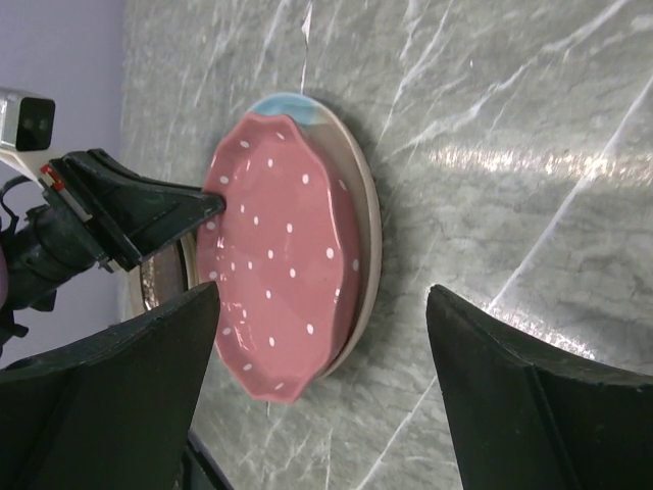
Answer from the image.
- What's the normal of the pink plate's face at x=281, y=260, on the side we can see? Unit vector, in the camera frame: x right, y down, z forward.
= x=-0.77, y=0.04, z=-0.64
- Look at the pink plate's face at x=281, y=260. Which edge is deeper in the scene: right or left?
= left
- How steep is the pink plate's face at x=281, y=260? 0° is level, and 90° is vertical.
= 0°
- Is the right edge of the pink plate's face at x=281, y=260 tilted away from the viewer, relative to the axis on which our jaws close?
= no
